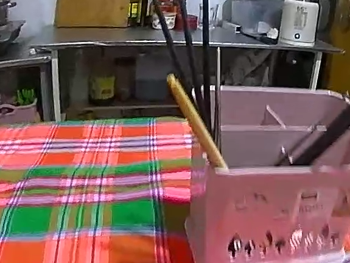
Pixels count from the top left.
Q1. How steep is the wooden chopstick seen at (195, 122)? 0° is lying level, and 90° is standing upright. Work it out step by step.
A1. Ends: upper (168, 74); lower (223, 171)
Axis, lower to upper (right, down, forward): [-0.48, -0.80, -0.36]
Up: [0.03, -0.91, -0.42]
Result: 59 degrees

